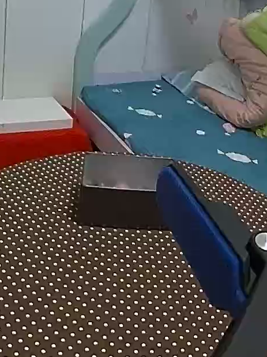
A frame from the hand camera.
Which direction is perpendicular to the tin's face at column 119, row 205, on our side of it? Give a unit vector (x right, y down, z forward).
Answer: (0.07, 0.53, -0.84)
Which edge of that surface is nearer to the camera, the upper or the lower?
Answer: The upper edge
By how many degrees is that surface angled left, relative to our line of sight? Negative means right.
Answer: -2
